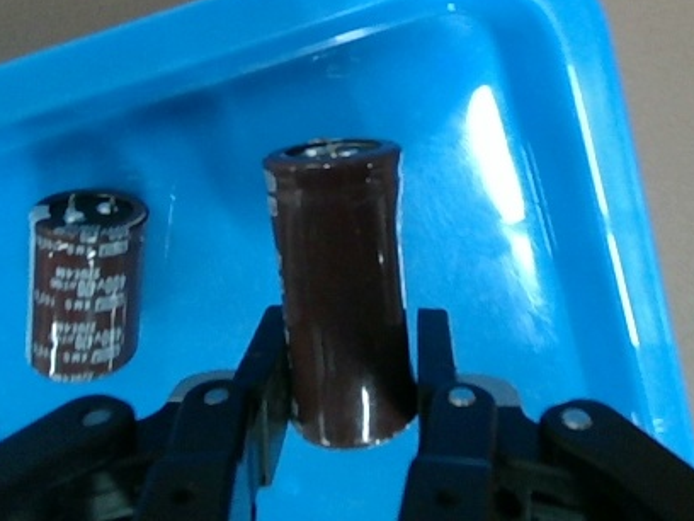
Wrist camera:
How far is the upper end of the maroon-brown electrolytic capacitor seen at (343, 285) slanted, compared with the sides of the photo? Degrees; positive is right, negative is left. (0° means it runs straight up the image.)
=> -5
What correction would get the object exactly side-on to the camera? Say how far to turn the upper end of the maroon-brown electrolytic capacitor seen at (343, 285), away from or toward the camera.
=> Turn it 18° away from the camera
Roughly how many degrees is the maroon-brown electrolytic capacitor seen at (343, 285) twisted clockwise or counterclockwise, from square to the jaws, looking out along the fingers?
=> 4° counterclockwise
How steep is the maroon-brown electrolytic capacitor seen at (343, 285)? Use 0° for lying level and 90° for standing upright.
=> 12°
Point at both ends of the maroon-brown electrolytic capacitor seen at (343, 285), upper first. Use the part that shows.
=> (330, 139) and (357, 446)
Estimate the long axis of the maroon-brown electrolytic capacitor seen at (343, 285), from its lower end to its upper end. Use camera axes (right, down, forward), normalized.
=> [-0.09, -0.96, -0.25]
